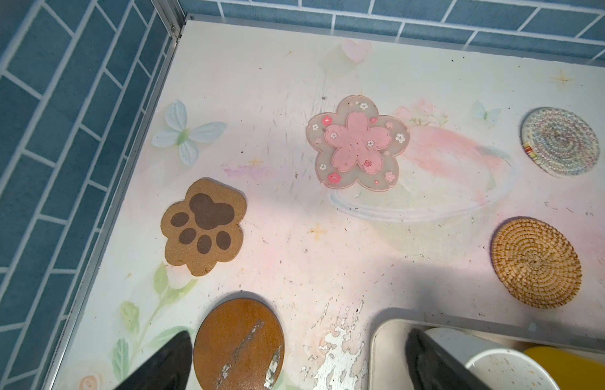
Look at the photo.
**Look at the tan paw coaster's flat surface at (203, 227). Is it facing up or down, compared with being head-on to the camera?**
Up.

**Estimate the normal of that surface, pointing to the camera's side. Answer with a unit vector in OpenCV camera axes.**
[-0.02, -0.29, -0.96]

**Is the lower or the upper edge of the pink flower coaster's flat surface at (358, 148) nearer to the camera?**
The lower edge.

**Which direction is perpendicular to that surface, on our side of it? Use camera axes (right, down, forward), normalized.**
[-0.01, -0.31, -0.95]

